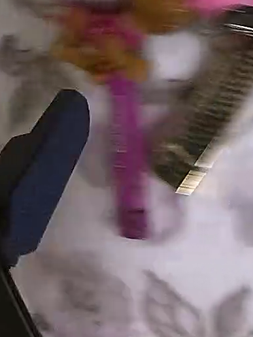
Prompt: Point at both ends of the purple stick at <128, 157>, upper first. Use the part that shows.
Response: <124, 73> and <135, 239>

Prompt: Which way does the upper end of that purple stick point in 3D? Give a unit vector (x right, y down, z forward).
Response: [-0.04, -0.99, -0.15]

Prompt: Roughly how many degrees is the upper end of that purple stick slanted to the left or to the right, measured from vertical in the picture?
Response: Left by 4°

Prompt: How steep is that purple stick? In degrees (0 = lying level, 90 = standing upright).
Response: 3°

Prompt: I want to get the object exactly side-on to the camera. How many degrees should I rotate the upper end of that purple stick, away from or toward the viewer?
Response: Turn it away from the viewer by 7°

